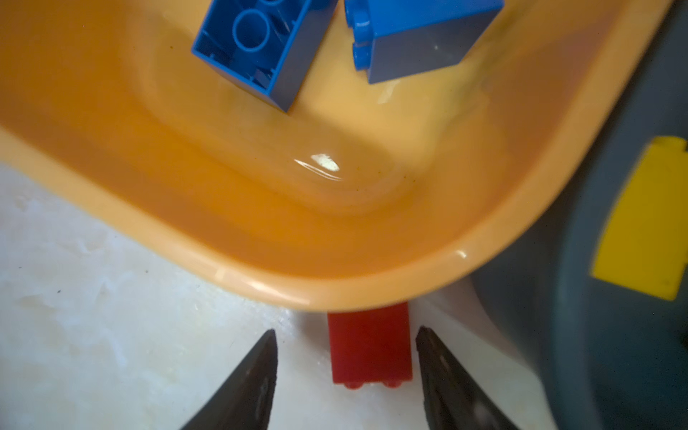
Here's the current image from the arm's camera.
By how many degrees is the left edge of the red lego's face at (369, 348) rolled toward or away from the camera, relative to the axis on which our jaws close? Away by 4°
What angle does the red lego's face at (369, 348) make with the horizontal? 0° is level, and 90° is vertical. 3°
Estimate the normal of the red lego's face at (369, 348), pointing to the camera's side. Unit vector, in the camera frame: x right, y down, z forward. [-0.08, 0.04, -1.00]
